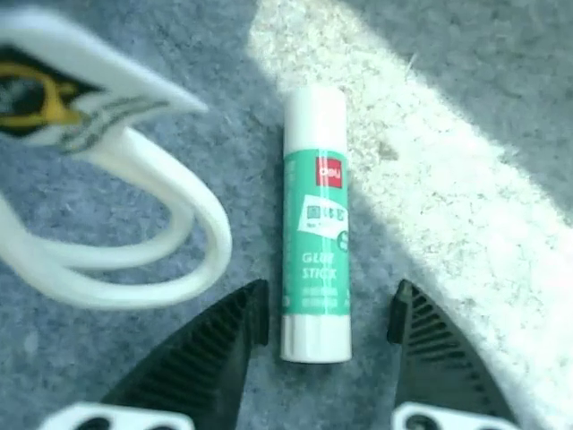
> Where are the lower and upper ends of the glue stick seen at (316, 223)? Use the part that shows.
(318, 362) and (314, 86)
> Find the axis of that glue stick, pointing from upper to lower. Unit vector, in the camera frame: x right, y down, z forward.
(0.00, 0.97, -0.23)
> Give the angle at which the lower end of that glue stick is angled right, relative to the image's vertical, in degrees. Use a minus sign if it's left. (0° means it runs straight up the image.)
1
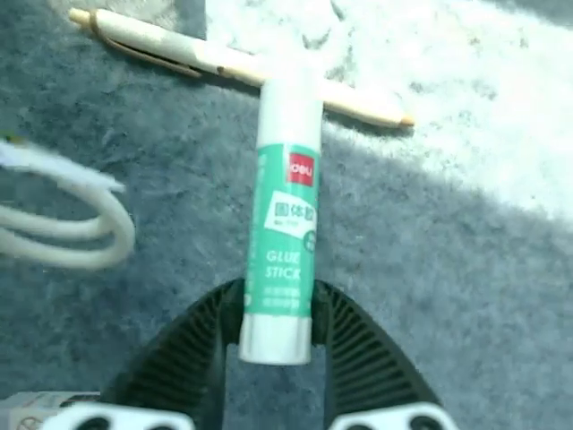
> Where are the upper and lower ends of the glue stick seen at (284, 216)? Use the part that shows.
(298, 69) and (271, 364)
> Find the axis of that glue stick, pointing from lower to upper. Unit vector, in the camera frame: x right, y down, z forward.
(0.09, -0.98, 0.17)
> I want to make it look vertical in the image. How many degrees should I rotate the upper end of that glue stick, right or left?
Turn it left by 5 degrees
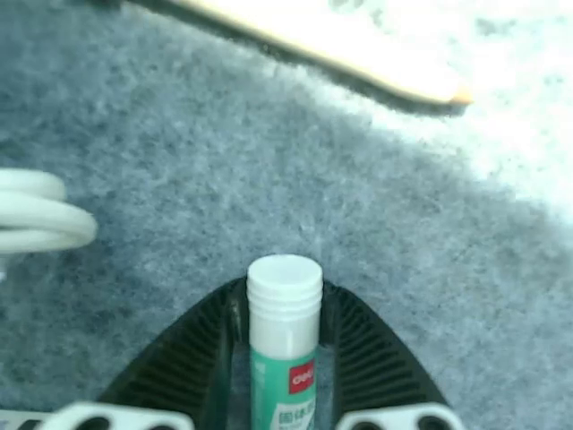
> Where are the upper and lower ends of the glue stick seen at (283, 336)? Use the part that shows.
(282, 254) and (285, 429)
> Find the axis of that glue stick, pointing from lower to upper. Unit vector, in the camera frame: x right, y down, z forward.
(-0.01, -0.97, -0.26)
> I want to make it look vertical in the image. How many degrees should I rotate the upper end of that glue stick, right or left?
Turn it right by 1 degree
